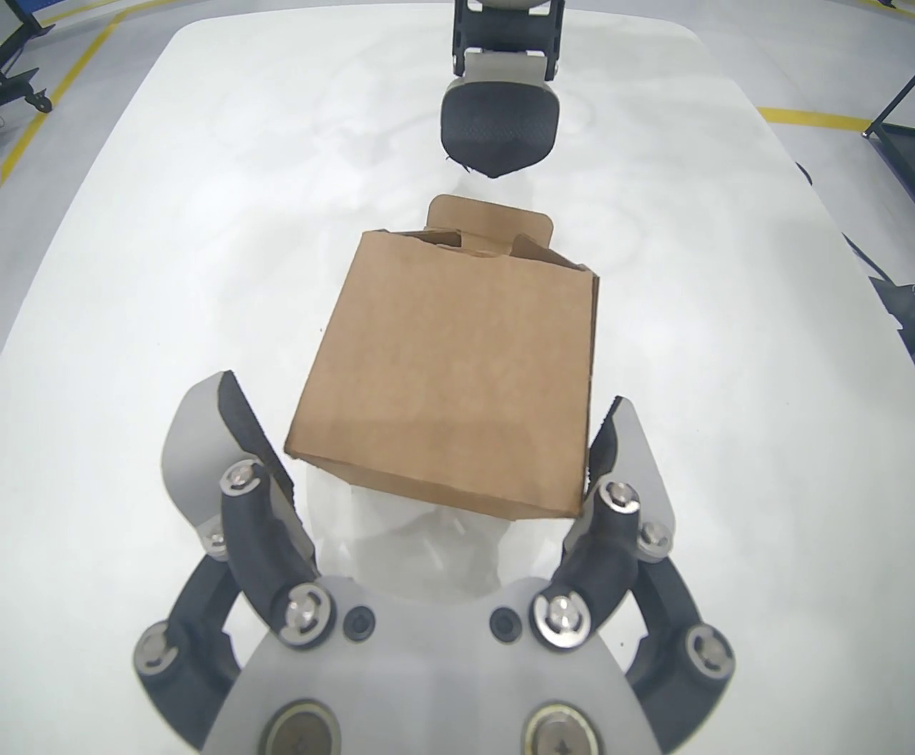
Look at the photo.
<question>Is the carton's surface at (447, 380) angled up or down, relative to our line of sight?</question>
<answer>up</answer>
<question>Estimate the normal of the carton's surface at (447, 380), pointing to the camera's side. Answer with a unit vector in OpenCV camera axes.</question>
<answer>(0.05, -0.41, -0.91)</answer>
